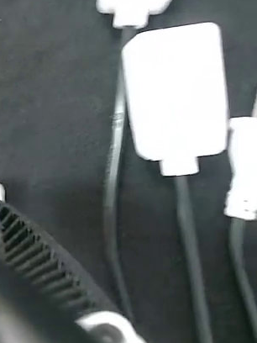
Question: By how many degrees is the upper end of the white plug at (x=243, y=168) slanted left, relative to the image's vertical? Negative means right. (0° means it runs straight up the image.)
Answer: 0

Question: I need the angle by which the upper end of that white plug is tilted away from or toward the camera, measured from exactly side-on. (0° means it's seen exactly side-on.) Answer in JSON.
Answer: {"direction": "toward", "degrees": 5}

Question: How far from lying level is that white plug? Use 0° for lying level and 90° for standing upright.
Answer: 7 deg.

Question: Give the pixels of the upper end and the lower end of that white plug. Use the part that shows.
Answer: (x=242, y=117) and (x=243, y=219)

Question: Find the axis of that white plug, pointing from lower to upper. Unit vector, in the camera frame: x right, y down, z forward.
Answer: [-0.01, -1.00, -0.09]

